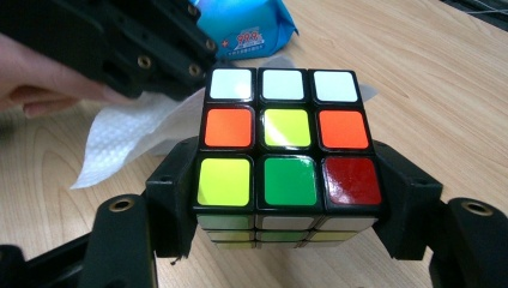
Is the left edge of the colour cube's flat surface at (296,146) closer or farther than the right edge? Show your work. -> Normal (right, down, forward): x=0.12, y=-0.36, z=-0.93
Result: closer
